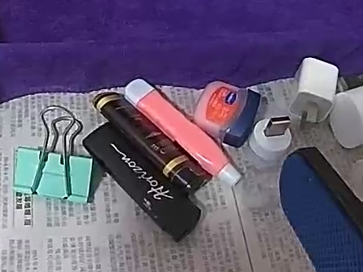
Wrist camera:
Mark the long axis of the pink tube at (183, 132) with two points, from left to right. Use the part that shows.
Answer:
(128, 84) and (238, 181)
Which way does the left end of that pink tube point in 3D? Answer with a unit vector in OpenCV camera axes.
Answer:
(-0.73, -0.65, 0.22)
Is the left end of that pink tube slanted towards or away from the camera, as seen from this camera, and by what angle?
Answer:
13° away.
